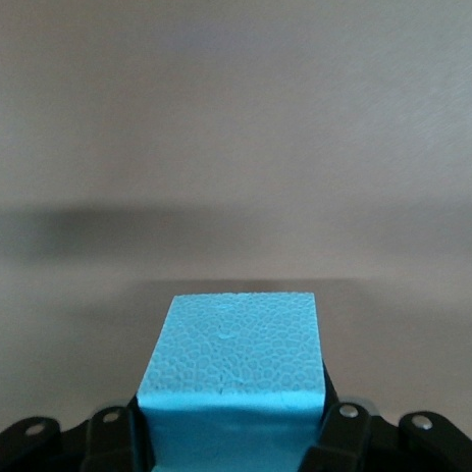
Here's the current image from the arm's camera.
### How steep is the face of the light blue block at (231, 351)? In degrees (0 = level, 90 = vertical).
79 degrees

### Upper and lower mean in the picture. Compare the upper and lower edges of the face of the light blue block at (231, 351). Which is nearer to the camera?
lower

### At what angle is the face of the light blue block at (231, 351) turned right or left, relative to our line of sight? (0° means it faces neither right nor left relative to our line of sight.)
6 degrees left

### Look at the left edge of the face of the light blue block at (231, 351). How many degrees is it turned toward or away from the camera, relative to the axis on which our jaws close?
1 degree away

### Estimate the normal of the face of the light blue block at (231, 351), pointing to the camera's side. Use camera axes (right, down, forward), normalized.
[-0.05, -0.92, -0.38]

